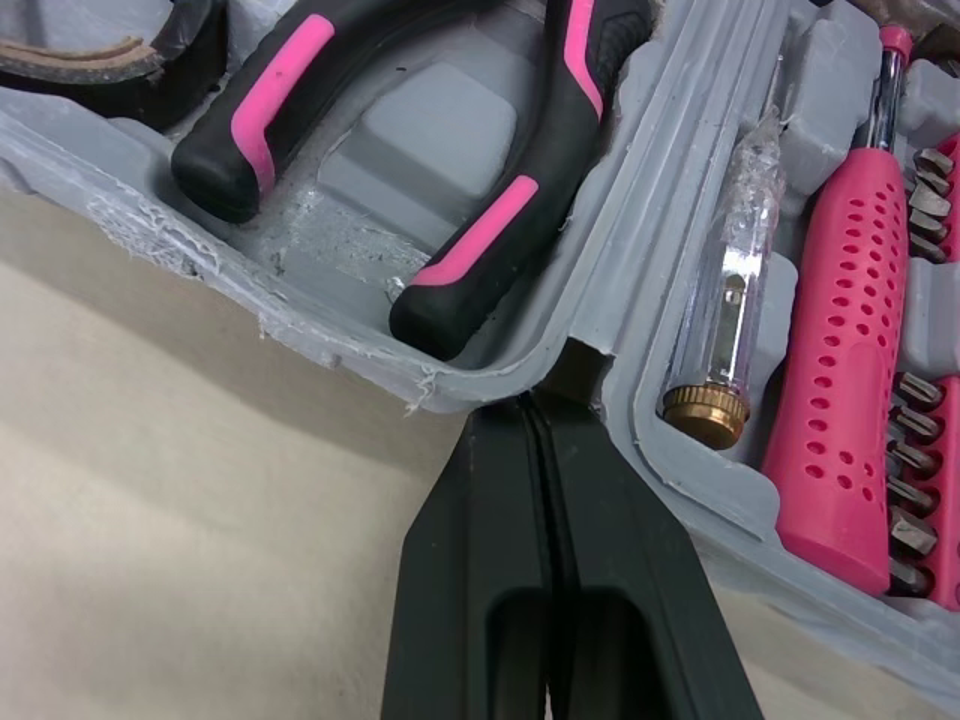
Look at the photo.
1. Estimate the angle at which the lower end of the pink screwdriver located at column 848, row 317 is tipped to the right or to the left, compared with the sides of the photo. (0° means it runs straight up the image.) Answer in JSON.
{"direction": "left", "degrees": 9}
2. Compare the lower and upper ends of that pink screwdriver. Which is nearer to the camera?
lower
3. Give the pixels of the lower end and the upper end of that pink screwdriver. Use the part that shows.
column 808, row 577 and column 893, row 25
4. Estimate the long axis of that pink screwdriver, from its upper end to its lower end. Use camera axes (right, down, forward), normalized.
x=-0.41, y=0.78, z=-0.47
